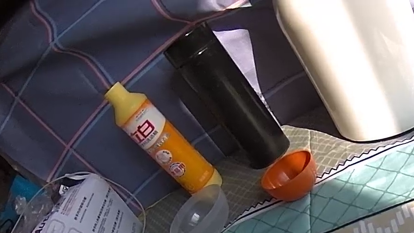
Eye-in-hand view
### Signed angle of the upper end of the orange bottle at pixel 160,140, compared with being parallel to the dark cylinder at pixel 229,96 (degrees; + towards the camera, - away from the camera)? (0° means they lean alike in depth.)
-3

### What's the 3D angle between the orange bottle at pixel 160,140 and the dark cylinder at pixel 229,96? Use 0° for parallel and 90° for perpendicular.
3 deg

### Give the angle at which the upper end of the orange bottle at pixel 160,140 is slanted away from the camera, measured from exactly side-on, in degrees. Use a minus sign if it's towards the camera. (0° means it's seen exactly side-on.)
-10

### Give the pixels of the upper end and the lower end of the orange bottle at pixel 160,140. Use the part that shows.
110,88 and 212,193

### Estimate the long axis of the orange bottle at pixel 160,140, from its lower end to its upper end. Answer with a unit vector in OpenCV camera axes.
(-0.64, -0.74, -0.21)

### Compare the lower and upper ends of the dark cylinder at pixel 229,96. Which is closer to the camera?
upper

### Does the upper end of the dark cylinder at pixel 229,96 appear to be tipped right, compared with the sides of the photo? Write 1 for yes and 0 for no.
0

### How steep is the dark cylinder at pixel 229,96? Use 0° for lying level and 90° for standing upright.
88 deg

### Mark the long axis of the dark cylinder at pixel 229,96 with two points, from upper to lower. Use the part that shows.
183,34 and 276,159

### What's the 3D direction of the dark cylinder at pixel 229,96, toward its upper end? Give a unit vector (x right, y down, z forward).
(-0.62, -0.74, -0.26)

